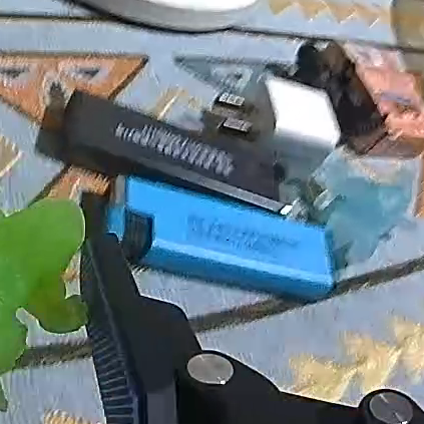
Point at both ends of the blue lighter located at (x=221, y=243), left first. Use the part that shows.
(x=106, y=210) and (x=337, y=273)
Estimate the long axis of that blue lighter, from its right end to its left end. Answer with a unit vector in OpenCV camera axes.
[-0.88, -0.26, -0.39]
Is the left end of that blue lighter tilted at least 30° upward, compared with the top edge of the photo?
Nope.
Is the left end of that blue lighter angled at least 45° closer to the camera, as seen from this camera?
Nope.
